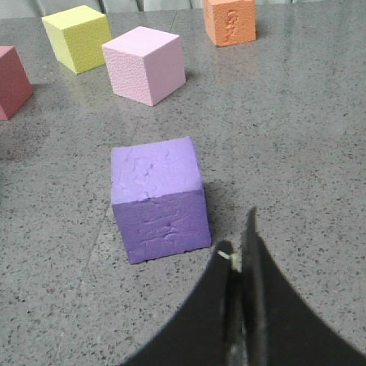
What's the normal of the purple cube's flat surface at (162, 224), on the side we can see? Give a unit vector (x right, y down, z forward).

x=0.14, y=0.63, z=-0.77

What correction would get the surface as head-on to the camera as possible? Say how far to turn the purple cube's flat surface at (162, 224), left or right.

Turn it left by 9°.

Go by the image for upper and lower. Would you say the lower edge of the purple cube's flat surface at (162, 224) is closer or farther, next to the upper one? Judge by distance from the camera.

Farther.

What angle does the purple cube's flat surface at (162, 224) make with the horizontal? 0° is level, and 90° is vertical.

89°.

